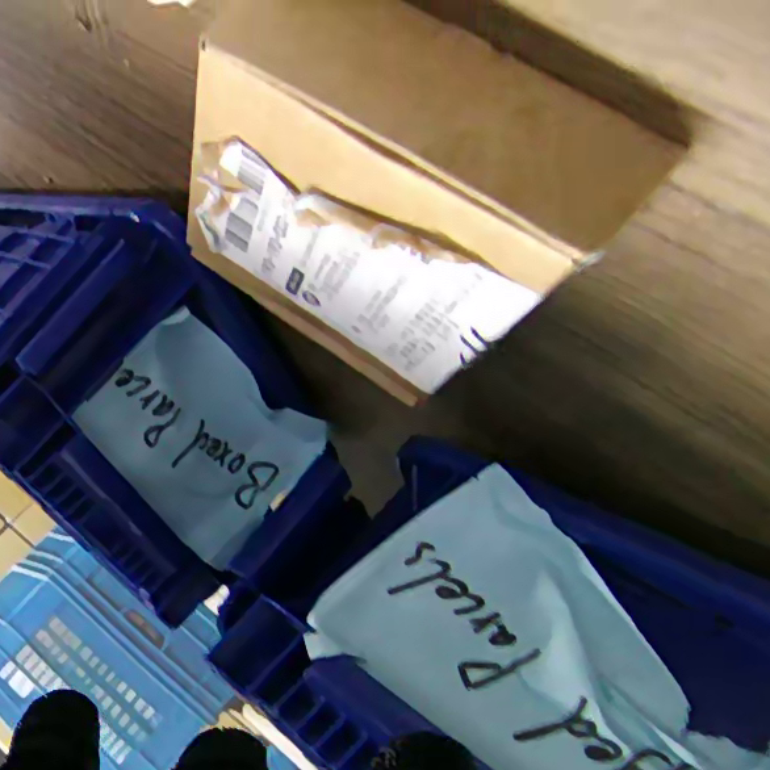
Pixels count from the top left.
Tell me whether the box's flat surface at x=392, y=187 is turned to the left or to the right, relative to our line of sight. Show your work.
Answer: Normal (right, down, forward): [-0.57, 0.70, -0.42]
Result: left
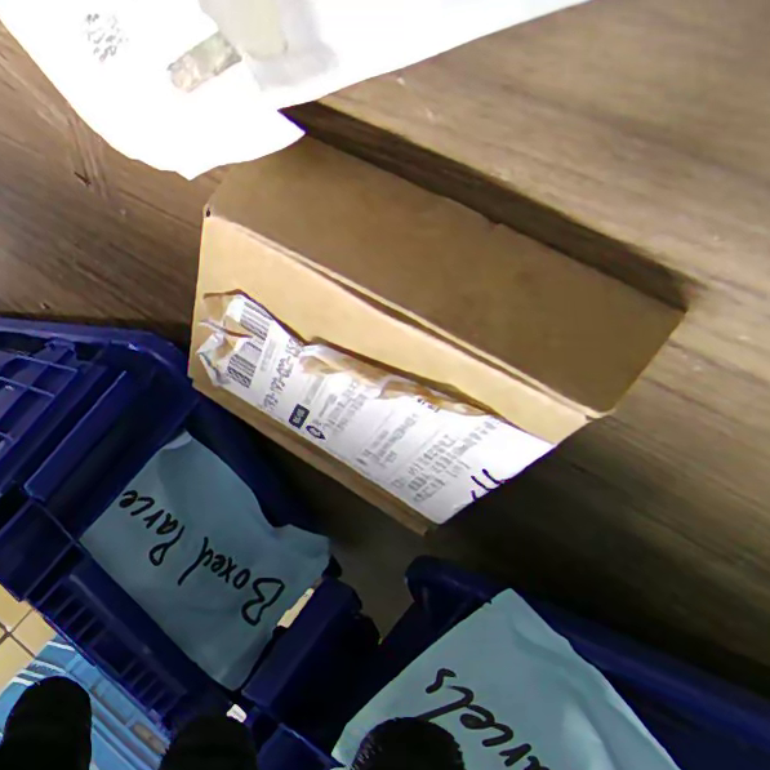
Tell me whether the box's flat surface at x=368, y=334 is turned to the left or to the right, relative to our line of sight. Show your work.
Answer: Normal (right, down, forward): [-0.50, 0.69, -0.51]
Result: left
